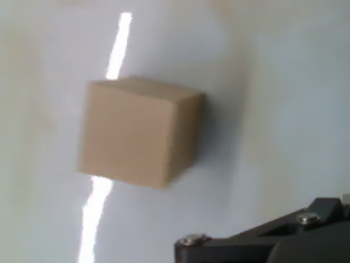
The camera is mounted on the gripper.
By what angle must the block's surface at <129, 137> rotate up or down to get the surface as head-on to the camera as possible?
turn it 11 deg up
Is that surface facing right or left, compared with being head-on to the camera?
left
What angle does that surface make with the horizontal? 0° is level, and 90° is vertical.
2 deg
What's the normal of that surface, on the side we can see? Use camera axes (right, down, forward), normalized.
x=-0.37, y=0.17, z=-0.91
